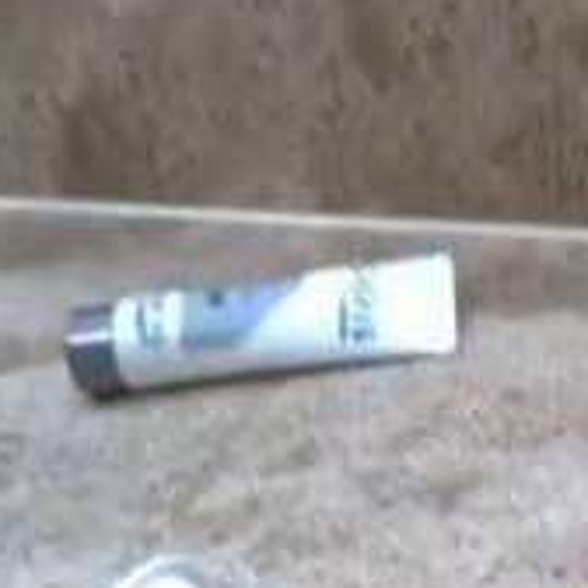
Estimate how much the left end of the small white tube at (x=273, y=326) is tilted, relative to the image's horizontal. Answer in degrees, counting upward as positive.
-8
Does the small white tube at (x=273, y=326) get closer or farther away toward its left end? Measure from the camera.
farther away
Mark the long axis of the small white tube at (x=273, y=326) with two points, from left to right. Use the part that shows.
(x=64, y=356) and (x=457, y=300)
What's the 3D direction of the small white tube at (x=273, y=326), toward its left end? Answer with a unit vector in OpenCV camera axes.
(-0.98, 0.12, 0.14)
